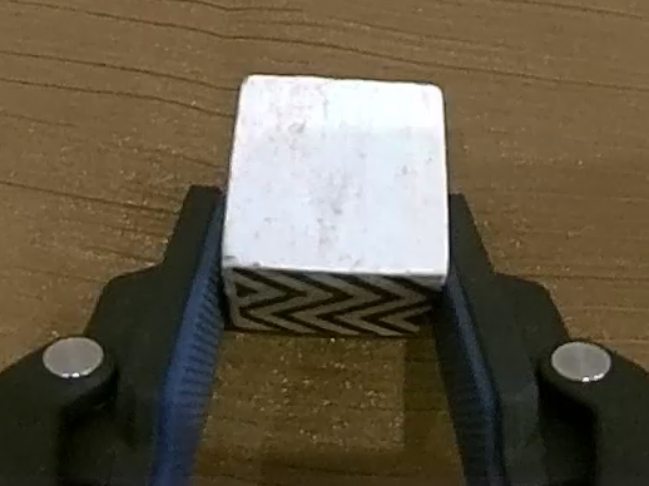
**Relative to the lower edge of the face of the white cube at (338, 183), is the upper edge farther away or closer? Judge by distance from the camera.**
farther away

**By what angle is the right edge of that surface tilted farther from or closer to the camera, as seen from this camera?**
farther by 4 degrees

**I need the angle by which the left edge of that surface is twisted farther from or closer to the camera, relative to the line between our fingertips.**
closer by 3 degrees

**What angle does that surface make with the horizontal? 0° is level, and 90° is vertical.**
2 degrees

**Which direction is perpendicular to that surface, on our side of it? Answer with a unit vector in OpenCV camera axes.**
(0.04, -0.35, -0.94)

